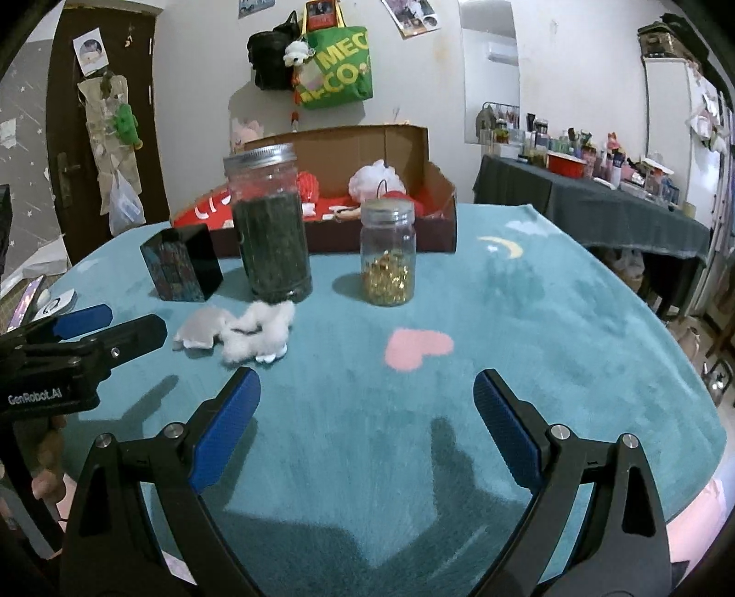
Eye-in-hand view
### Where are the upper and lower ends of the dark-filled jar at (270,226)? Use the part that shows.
(256,149) and (289,304)

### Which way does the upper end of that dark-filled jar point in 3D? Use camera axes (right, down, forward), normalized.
[-0.08, -0.83, -0.55]

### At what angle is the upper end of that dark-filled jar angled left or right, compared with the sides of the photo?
12 deg left

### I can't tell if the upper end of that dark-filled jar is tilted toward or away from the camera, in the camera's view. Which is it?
Toward

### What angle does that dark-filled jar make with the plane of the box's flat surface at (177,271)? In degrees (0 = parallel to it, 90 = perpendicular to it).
2 deg

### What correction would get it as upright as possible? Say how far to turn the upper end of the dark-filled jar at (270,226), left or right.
Turn it 2 deg right

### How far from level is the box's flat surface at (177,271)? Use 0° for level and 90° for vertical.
88 deg

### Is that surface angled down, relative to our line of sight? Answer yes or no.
Yes

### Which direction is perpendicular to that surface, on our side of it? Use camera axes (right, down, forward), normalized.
[-0.07, 0.58, -0.81]

